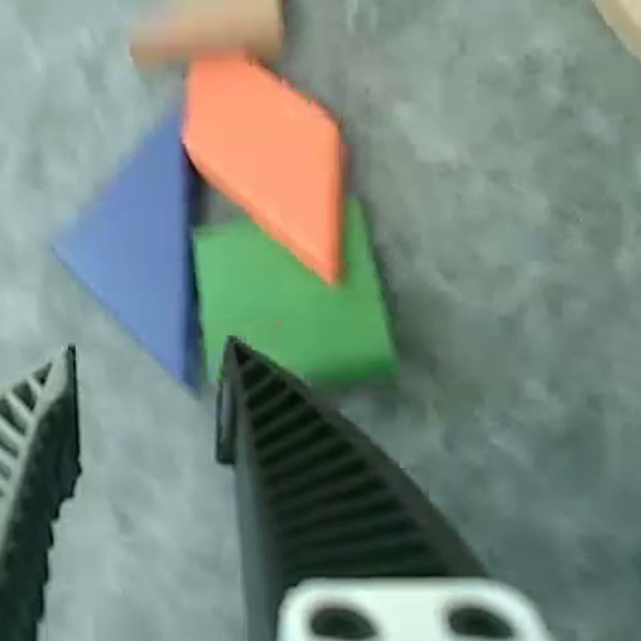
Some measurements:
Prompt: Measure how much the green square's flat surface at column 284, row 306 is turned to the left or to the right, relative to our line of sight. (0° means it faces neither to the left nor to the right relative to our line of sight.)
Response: To the left by 8 degrees

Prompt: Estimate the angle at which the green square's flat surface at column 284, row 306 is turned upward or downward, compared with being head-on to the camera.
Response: Upward by 18 degrees

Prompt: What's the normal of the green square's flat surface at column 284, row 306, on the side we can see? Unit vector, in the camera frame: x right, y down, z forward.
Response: [-0.09, -0.29, -0.95]

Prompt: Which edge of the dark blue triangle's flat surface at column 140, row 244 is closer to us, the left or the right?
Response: The right edge

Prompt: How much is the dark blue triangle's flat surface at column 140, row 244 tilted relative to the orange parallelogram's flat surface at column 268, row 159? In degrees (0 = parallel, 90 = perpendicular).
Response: 8 degrees

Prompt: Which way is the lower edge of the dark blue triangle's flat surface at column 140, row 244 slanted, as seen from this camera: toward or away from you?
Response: Toward me

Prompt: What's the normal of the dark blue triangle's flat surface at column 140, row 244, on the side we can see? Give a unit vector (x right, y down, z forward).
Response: [-0.10, -0.22, -0.97]

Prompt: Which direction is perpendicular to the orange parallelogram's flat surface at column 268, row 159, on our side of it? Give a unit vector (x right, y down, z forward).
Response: [-0.19, -0.31, -0.93]

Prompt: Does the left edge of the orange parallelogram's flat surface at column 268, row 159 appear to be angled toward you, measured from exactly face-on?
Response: No

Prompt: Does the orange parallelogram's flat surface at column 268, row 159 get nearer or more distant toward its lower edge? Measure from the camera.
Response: Nearer

